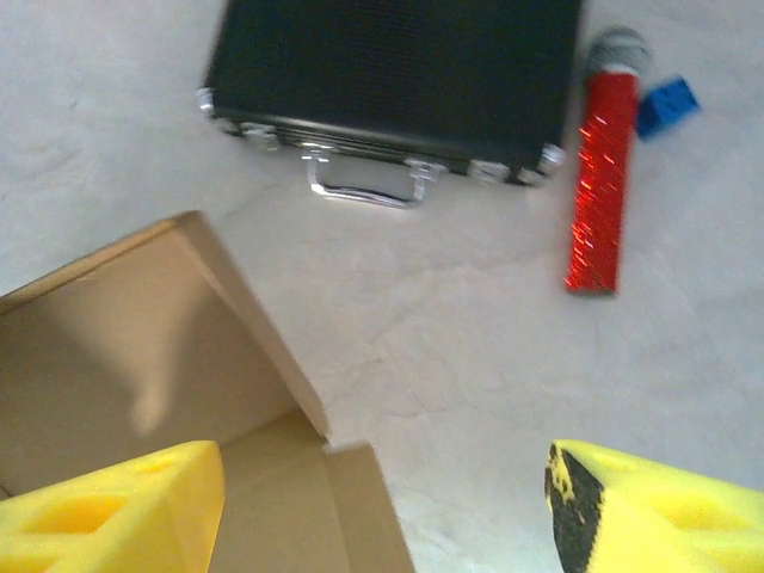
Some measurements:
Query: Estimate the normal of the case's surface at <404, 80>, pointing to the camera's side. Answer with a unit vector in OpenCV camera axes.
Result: (-0.05, -0.14, -0.99)
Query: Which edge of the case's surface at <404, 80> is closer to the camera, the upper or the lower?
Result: Lower.
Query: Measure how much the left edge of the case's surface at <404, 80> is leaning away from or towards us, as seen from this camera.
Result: 1 degree away.
